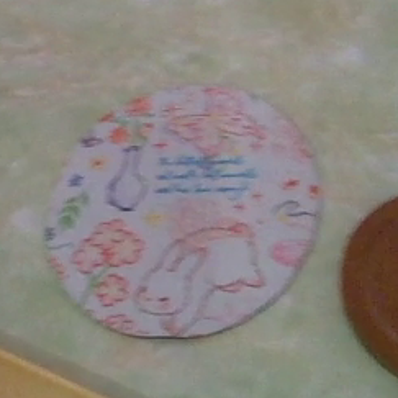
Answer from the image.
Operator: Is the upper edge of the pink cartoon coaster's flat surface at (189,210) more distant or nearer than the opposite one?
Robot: more distant
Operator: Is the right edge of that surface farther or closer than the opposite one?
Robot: closer
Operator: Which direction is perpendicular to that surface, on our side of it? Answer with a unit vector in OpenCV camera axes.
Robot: (-0.18, -0.53, -0.83)
